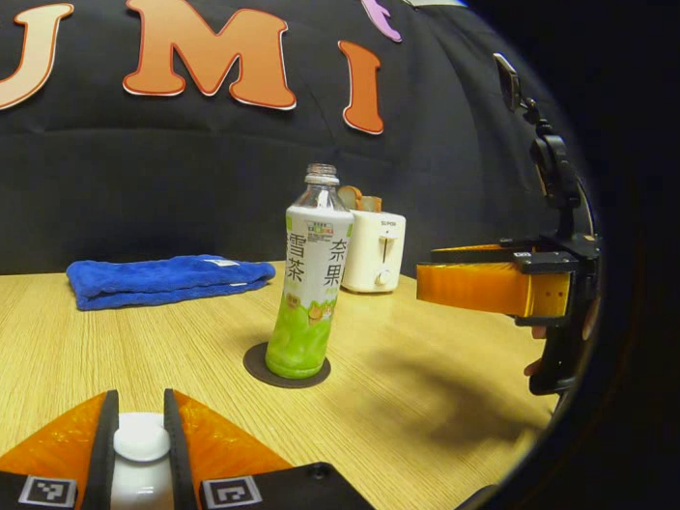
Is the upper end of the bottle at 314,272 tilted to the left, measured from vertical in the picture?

No

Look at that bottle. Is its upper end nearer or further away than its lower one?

Nearer

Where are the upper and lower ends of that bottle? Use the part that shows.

324,164 and 285,378

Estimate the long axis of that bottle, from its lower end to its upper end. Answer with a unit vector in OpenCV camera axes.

[0.16, -0.97, -0.18]

